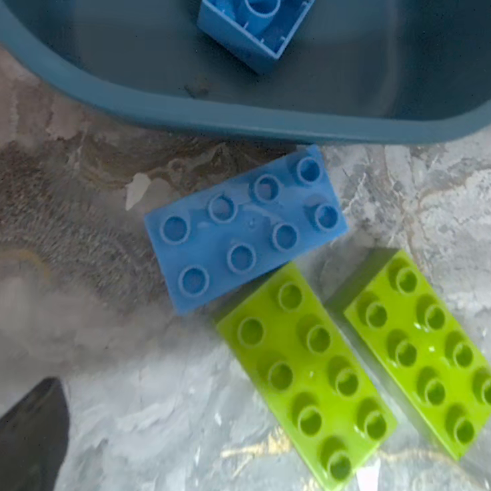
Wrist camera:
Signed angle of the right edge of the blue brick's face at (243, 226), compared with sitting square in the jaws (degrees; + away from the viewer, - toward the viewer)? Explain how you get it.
Normal (right, down, forward): [0.19, 0.03, -0.98]
Line between the fingertips: [1.00, 0.00, -0.07]
Result: 15
